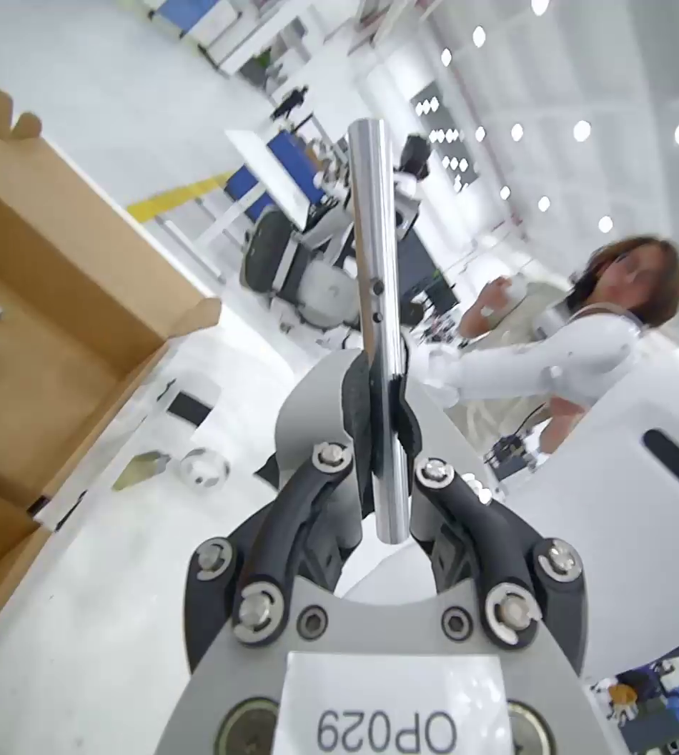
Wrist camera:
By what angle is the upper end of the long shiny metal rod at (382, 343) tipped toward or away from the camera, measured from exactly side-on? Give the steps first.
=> Ends: upper (367, 119); lower (396, 543)
Axis, lower to upper (right, down, forward): [-0.09, -0.98, -0.18]
Result: Toward by 7°
